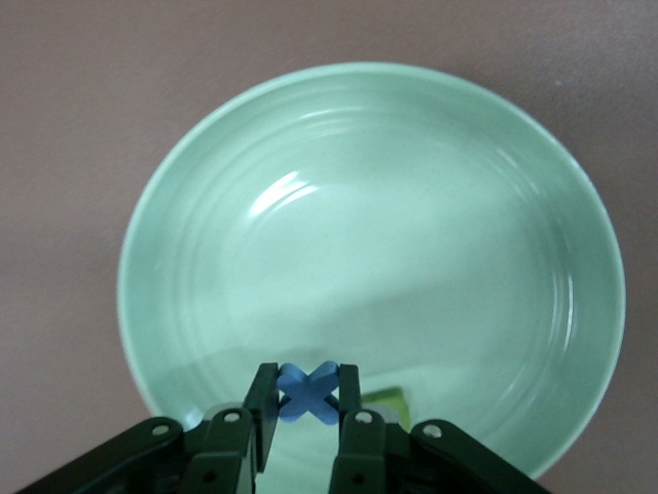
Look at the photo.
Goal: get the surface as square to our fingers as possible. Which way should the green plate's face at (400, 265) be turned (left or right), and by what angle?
Turn it right by 6°.
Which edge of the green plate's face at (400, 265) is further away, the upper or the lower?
Lower.
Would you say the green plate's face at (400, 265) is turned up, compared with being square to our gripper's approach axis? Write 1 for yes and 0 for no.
0
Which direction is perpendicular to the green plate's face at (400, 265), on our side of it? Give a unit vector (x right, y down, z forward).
x=-0.11, y=0.25, z=-0.96
